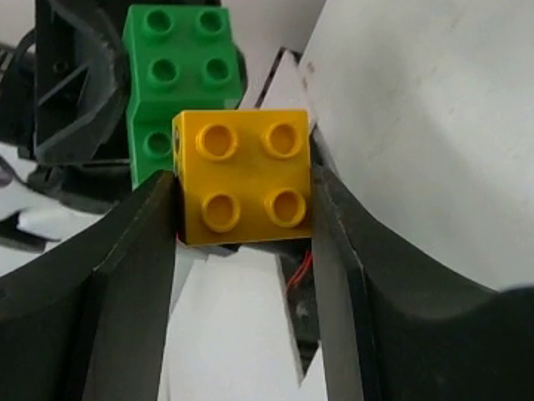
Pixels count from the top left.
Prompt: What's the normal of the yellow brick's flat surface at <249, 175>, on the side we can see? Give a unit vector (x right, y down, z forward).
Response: (0.24, 0.05, -0.97)

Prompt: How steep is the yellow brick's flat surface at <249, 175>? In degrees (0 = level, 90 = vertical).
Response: 87°

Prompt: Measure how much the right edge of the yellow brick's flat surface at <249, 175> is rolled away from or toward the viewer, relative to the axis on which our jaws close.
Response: 15° away

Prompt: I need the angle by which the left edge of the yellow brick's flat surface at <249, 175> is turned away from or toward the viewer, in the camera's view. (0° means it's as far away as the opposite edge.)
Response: 12° toward

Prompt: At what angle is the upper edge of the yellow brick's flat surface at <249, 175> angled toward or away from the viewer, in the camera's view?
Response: 0°

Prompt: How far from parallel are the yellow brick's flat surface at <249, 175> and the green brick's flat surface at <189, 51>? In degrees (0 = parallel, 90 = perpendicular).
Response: 8°

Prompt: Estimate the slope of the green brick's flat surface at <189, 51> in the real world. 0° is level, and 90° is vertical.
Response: 89°

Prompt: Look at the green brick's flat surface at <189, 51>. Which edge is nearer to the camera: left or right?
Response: Left

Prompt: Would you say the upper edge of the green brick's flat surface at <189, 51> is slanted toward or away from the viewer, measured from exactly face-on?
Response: Away

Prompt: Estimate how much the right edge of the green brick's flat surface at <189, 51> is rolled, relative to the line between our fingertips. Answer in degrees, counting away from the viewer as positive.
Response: 18

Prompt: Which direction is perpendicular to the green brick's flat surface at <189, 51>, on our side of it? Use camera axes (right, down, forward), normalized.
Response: (0.30, -0.07, -0.95)

